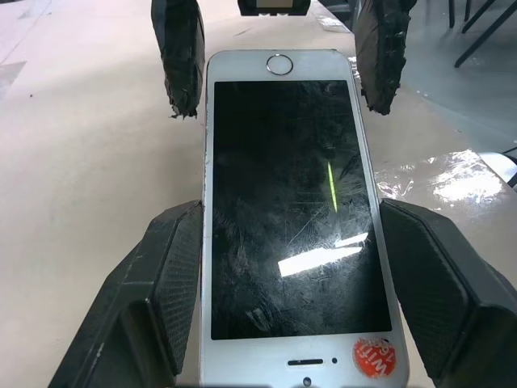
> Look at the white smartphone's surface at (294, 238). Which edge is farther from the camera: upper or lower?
upper
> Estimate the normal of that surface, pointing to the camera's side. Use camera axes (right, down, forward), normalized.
x=-0.01, y=-0.39, z=-0.92
